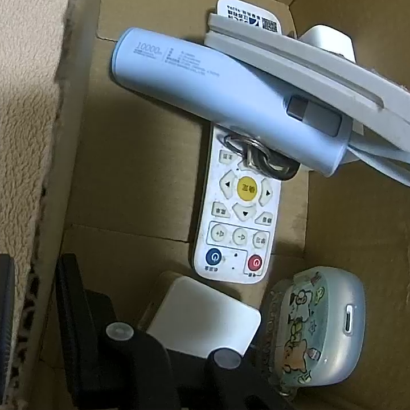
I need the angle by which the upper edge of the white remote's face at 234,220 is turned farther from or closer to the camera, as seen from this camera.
2° closer to the camera.
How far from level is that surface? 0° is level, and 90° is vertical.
11°.
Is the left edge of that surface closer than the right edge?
Yep.
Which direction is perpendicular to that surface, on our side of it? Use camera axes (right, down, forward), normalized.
[0.35, 0.00, -0.94]
